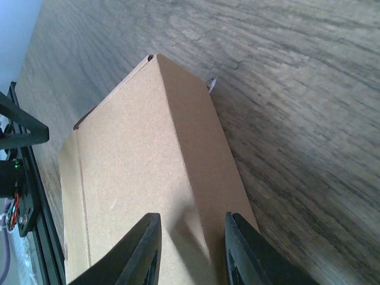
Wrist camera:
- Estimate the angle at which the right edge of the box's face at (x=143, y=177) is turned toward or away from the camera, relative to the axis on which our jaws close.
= toward the camera by 39 degrees
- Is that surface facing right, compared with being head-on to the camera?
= no
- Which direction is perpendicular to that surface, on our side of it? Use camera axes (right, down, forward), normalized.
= (-0.64, -0.12, -0.76)
